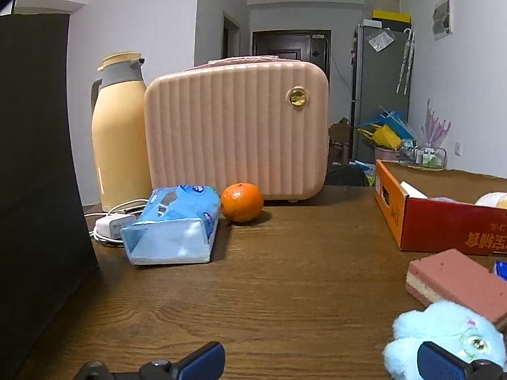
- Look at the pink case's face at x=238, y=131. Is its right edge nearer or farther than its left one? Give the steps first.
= Normal (right, down, forward): [-0.15, 0.28, -0.95]
Result: nearer
